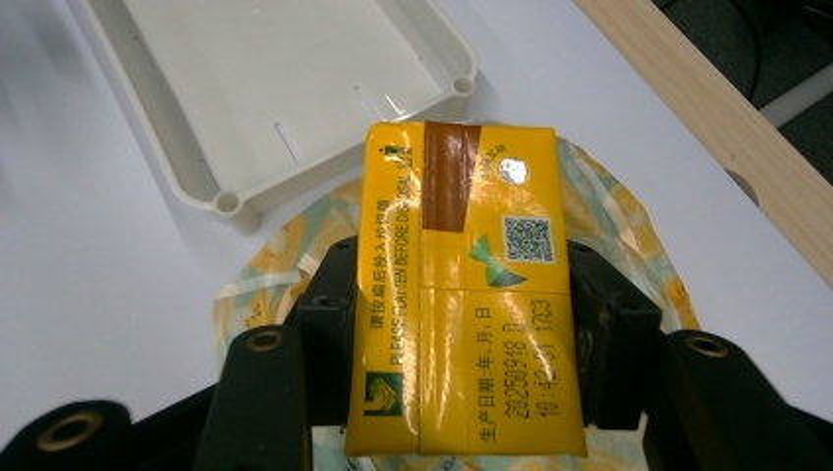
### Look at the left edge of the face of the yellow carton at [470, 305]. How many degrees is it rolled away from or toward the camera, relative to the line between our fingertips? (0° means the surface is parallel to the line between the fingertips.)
Toward the camera by 1 deg

